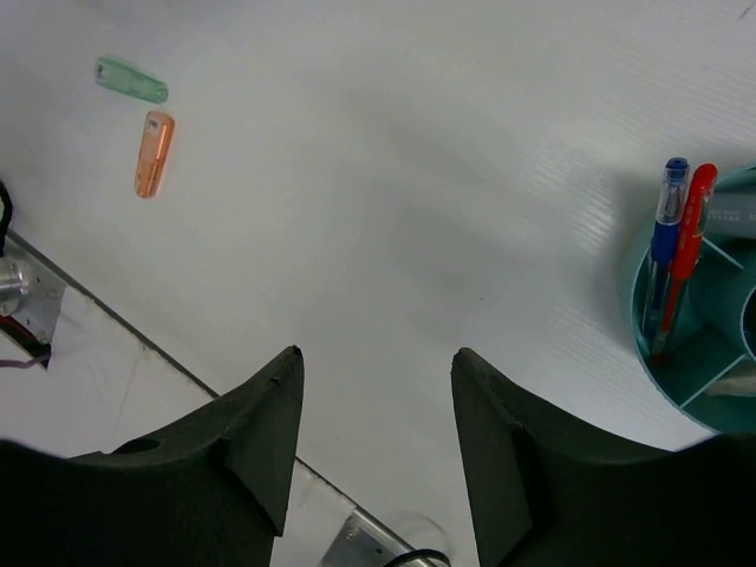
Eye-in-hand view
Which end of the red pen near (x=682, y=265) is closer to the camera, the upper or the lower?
upper
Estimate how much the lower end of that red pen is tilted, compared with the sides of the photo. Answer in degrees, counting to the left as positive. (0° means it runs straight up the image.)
15
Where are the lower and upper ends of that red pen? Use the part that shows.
(x=657, y=362) and (x=709, y=163)
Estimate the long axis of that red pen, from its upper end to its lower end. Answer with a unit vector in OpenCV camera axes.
(0.27, 0.68, 0.68)
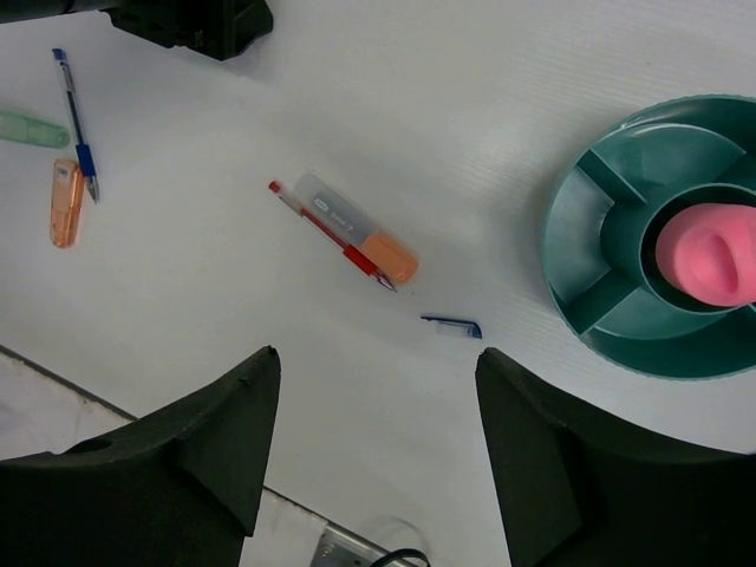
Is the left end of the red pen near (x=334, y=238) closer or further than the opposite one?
further
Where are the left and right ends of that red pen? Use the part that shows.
(x=270, y=183) and (x=396, y=291)
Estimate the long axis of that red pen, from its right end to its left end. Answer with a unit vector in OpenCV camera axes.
(-0.75, -0.64, 0.14)
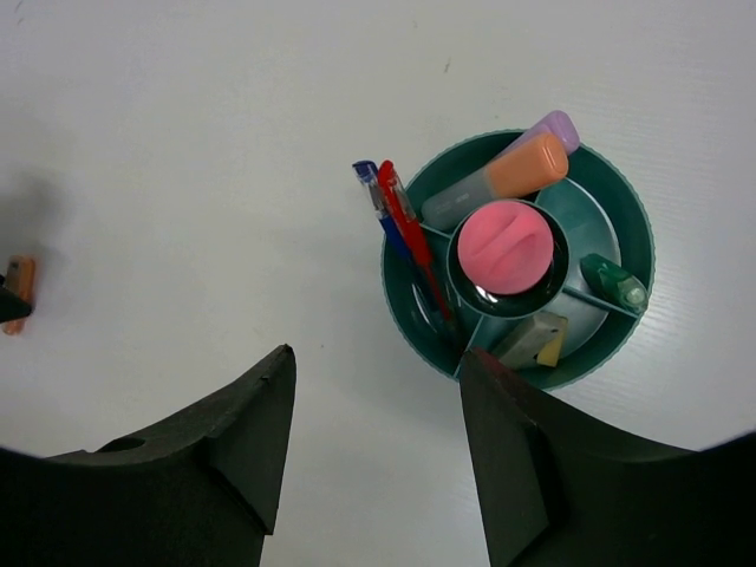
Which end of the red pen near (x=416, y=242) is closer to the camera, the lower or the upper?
upper
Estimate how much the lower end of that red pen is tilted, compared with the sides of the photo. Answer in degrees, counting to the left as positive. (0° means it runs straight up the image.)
-23
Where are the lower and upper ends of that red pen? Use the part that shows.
(x=450, y=320) and (x=381, y=162)
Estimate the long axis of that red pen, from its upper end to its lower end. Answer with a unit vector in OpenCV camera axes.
(0.39, 0.74, 0.56)
